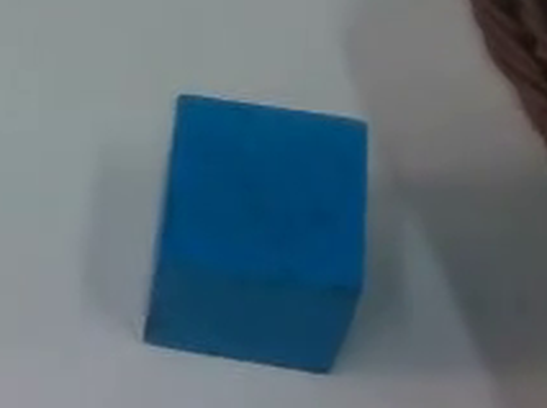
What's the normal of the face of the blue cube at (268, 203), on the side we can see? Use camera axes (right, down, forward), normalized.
(0.15, -0.49, -0.86)
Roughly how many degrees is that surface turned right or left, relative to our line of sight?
right by 10 deg
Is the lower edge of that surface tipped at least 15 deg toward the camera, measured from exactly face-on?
yes
